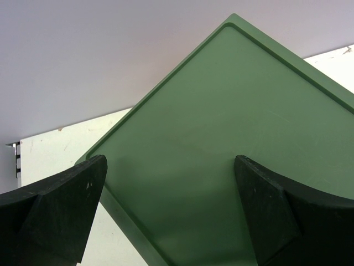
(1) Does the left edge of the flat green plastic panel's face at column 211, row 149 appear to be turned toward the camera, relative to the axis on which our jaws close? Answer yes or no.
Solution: no
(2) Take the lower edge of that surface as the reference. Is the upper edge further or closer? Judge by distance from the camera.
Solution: further
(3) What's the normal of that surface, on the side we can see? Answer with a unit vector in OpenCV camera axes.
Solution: x=-0.19, y=-0.22, z=-0.96
